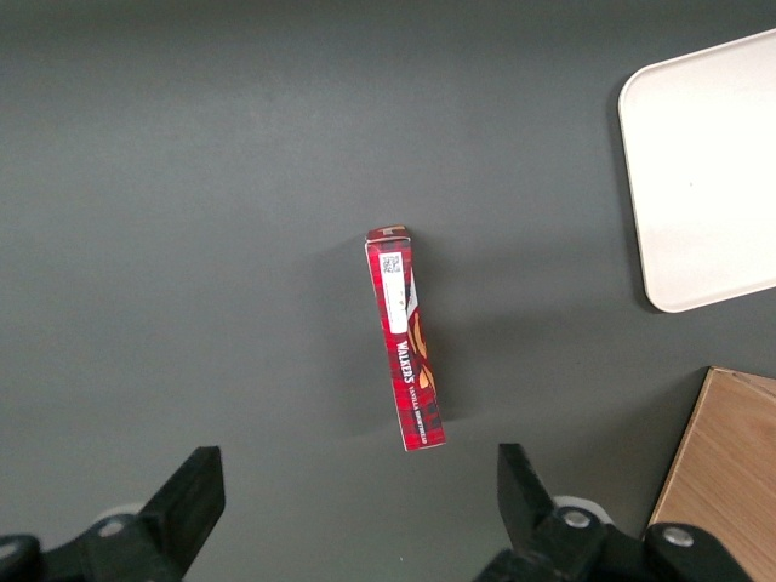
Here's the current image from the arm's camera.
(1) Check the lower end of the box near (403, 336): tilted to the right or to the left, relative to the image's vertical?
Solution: to the right
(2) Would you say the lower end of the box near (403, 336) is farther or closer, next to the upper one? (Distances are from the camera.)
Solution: farther
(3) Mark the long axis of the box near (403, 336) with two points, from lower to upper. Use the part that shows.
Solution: (426, 448) and (382, 228)
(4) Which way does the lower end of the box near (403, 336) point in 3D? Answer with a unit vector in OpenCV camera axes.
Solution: x=0.19, y=0.96, z=0.20
